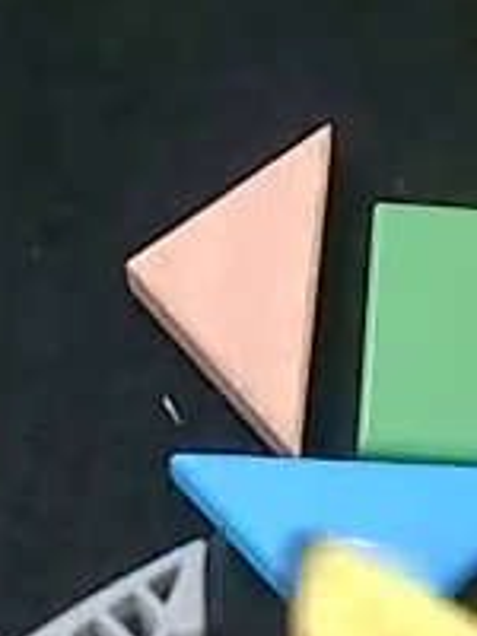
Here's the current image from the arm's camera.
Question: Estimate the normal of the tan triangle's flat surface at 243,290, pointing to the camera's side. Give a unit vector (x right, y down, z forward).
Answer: (-0.01, -0.44, -0.90)

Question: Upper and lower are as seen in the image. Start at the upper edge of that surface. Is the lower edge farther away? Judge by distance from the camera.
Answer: No.

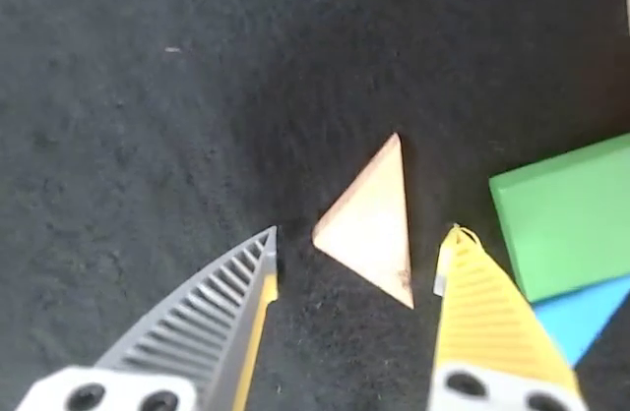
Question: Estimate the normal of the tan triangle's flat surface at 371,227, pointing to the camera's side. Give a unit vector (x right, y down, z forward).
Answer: (-0.02, 0.43, -0.90)

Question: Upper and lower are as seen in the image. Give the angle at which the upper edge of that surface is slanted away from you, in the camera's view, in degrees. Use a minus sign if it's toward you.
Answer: -28

